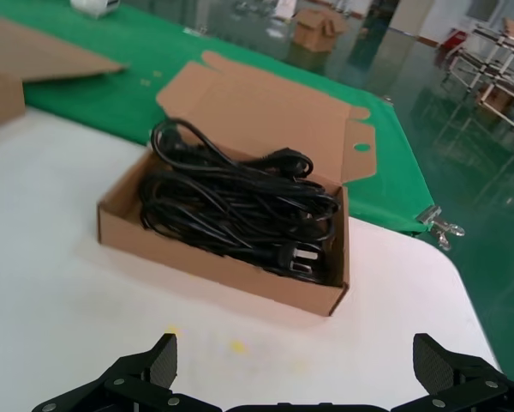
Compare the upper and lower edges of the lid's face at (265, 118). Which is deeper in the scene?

upper

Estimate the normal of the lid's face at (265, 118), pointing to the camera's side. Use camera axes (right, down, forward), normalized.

(0.22, -0.62, -0.75)

